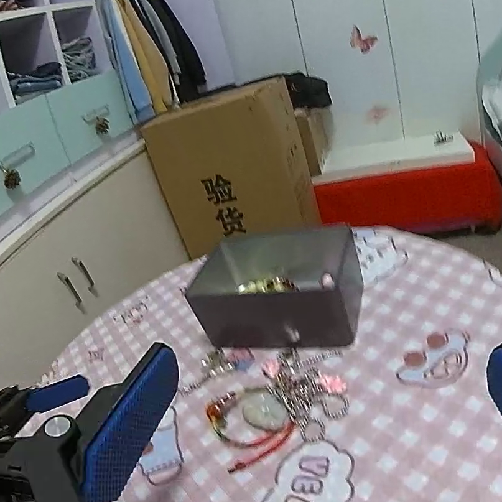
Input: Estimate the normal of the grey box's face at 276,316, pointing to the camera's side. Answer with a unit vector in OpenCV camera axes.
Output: (-0.32, 0.56, -0.76)
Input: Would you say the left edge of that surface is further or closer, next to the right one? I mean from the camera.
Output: Further.
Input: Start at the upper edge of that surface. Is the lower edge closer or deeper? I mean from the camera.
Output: Deeper.
